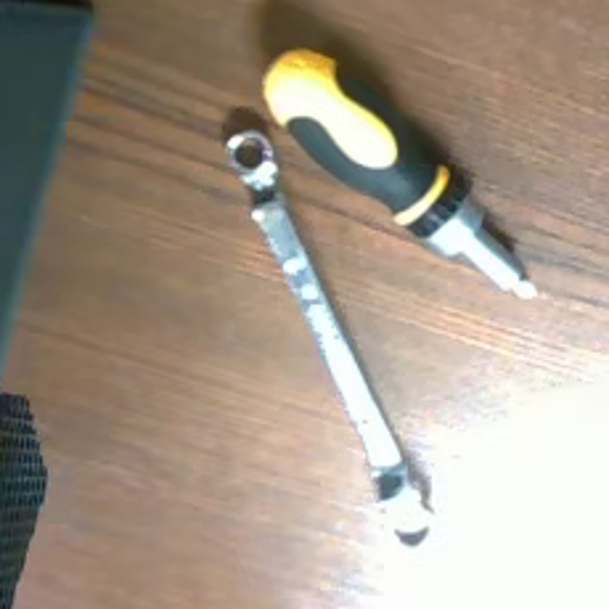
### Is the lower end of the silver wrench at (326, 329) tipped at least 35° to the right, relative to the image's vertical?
no

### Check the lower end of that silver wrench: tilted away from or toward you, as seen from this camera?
away

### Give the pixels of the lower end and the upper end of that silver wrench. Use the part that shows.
(422, 539) and (237, 133)

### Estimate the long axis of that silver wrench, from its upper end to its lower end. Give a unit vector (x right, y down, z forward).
(0.40, 0.86, 0.31)

